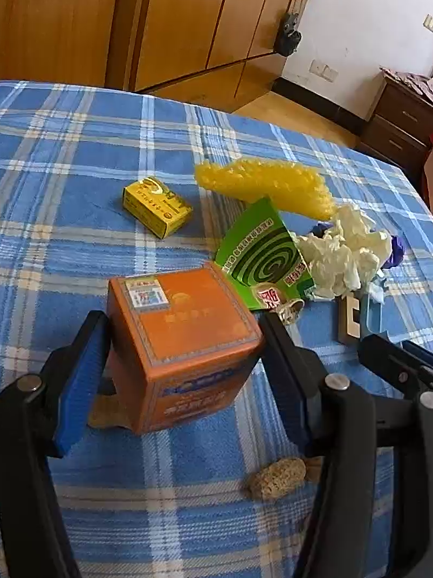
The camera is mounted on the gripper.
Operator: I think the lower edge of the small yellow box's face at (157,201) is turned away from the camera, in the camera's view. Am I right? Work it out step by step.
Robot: Normal (right, down, forward): x=0.30, y=-0.51, z=-0.81
Result: No
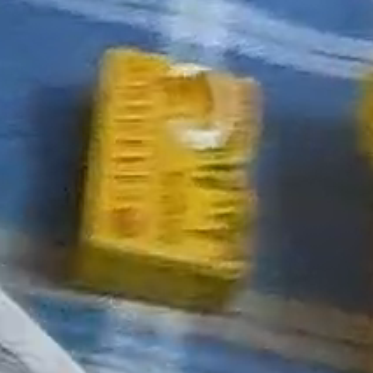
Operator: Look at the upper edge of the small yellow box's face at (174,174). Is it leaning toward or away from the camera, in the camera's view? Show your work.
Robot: Normal (right, down, forward): x=0.21, y=-0.49, z=-0.84
Result: Away
